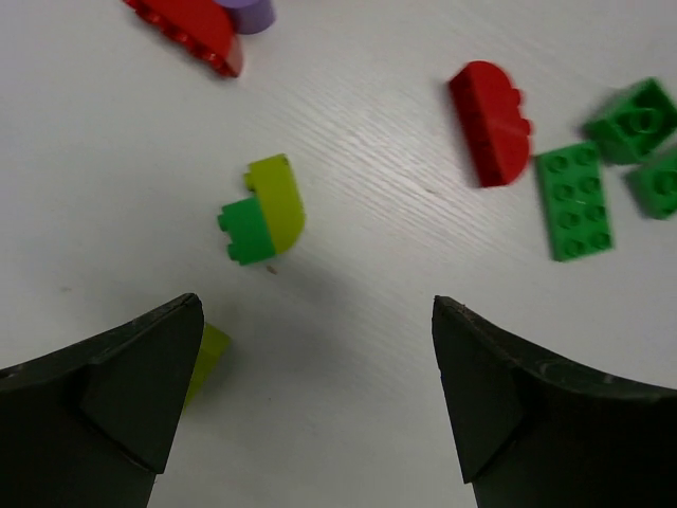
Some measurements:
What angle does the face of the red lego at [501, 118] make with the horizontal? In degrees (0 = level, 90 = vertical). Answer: 1 deg
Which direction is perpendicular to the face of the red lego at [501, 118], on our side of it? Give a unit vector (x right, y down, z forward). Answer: x=0.05, y=0.13, z=-0.99
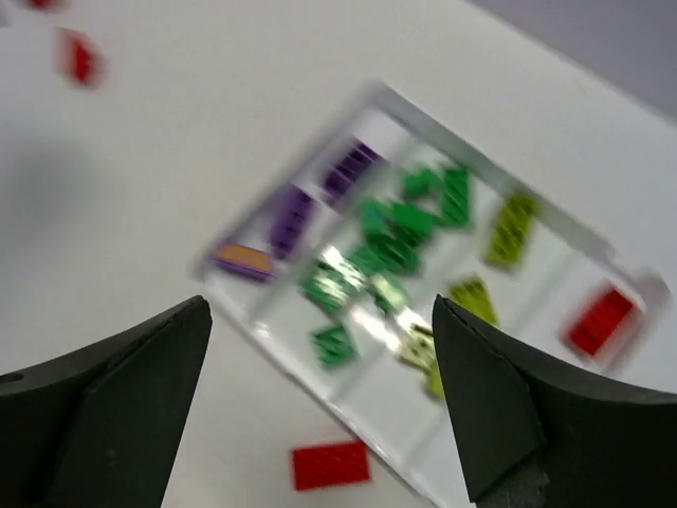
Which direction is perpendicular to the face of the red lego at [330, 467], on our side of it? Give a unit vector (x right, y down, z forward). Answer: x=-0.13, y=-0.34, z=-0.93
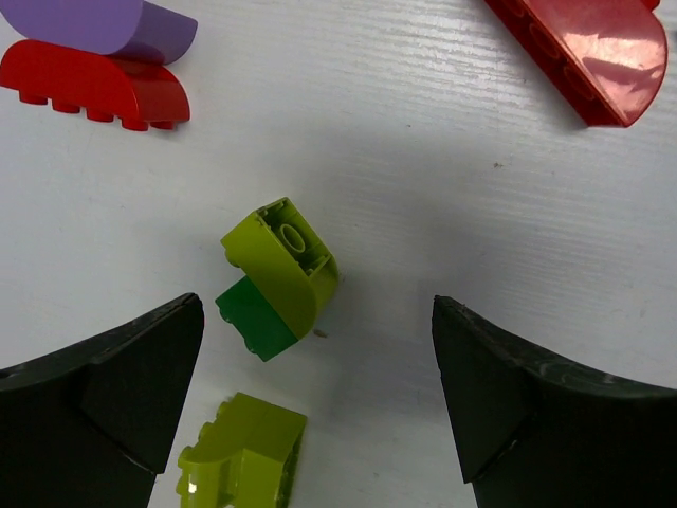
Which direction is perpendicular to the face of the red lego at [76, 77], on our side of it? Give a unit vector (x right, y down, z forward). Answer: x=-0.23, y=0.37, z=-0.90
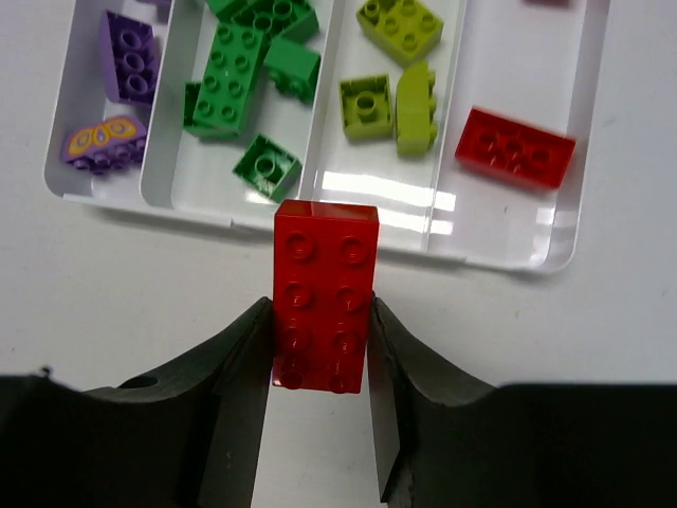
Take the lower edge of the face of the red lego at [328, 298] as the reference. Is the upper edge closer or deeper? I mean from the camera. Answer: closer
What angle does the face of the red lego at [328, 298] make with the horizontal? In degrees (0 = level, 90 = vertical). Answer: 21 deg
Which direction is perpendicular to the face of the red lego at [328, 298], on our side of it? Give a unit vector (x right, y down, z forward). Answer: x=-0.06, y=0.31, z=-0.95
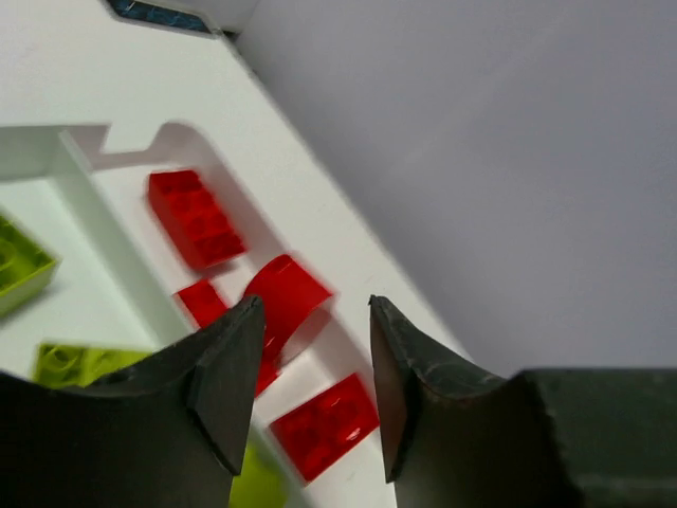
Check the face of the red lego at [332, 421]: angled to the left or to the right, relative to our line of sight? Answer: to the right
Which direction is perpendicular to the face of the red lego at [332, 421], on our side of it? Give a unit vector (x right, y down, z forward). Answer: x=0.62, y=-0.52, z=-0.59
